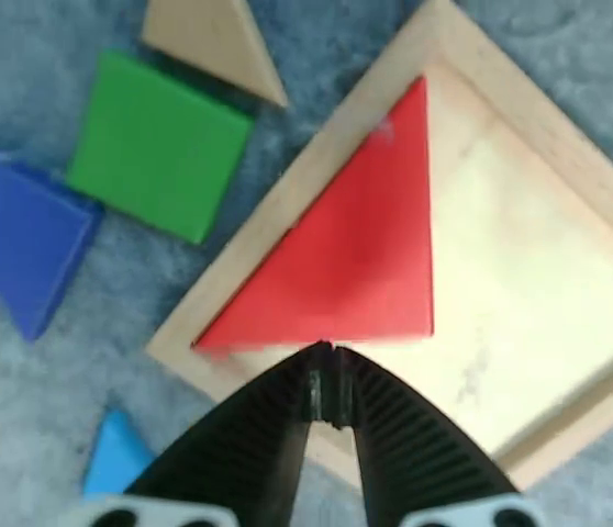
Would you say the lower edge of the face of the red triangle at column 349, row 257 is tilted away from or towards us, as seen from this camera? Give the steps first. Normal (right, down, forward): (-0.13, 0.39, -0.91)
Result: away from us
